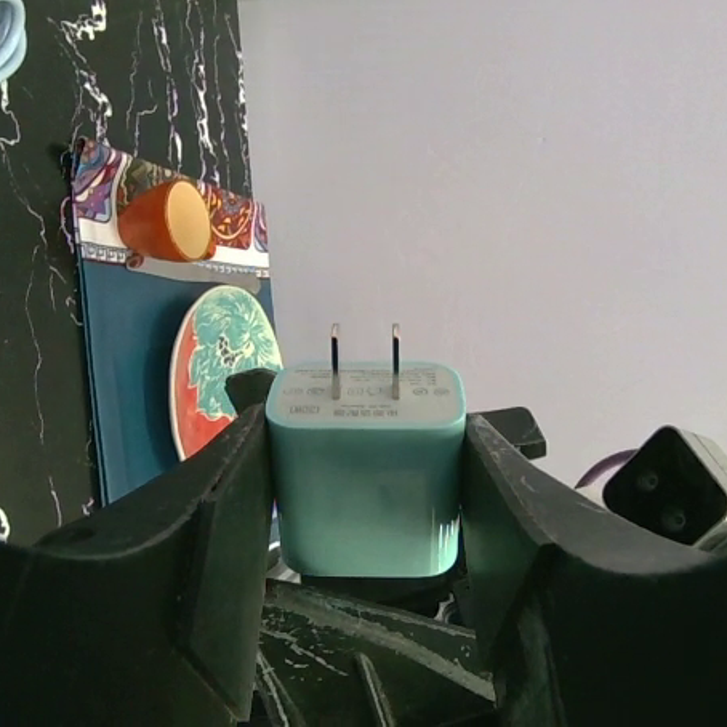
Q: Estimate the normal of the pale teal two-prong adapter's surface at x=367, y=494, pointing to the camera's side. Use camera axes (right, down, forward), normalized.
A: x=-0.02, y=0.49, z=-0.87
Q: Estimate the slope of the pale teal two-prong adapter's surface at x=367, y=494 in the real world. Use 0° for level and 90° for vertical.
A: 78 deg
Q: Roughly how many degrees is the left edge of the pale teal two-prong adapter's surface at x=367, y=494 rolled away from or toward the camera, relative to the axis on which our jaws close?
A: 0 deg
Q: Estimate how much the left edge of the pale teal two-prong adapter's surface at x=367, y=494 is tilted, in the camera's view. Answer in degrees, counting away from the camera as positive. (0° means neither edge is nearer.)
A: 1
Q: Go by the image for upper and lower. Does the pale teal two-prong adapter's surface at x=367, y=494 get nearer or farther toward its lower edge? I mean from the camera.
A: farther
